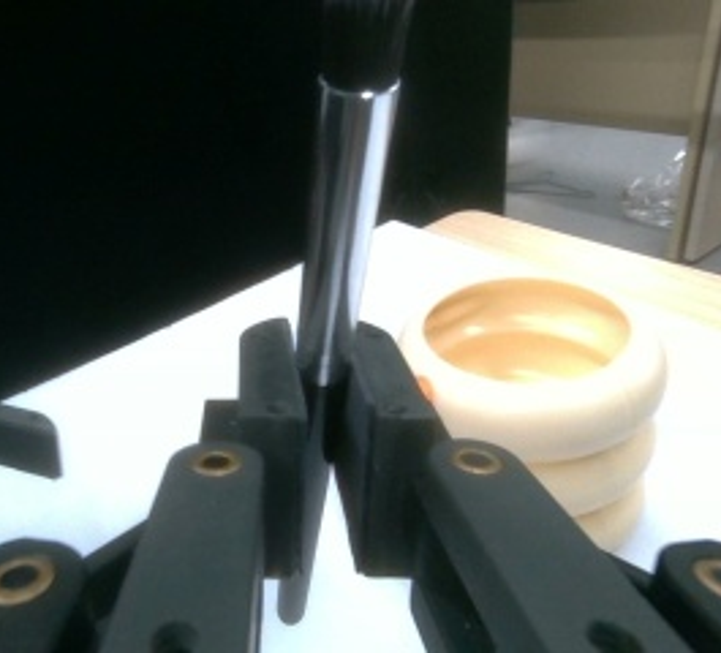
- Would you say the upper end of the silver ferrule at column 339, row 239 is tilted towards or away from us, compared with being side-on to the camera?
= towards us
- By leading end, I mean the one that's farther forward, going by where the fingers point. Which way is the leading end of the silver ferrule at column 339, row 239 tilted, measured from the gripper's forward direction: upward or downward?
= downward
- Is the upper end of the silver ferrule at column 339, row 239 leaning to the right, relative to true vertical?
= yes
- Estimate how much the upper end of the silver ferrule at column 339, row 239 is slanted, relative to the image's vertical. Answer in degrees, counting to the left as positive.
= -8
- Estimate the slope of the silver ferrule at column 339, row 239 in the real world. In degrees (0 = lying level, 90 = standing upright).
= 75°
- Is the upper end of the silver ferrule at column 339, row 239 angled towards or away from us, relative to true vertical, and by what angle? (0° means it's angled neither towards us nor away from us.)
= towards us by 8°
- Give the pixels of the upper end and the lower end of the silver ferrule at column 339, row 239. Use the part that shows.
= column 359, row 82 and column 319, row 385
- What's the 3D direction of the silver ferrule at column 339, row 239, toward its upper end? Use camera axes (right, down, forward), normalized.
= [0.14, -0.75, -0.64]
